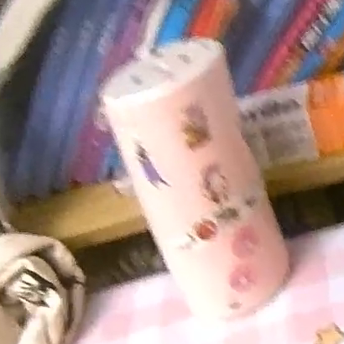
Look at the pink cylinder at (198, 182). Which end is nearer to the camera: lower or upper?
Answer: upper
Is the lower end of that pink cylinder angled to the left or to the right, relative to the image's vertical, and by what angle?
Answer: right by 19 degrees
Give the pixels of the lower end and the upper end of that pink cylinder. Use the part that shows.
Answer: (250, 311) and (159, 48)
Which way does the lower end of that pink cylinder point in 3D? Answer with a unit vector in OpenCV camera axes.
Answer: x=0.34, y=0.85, z=0.40
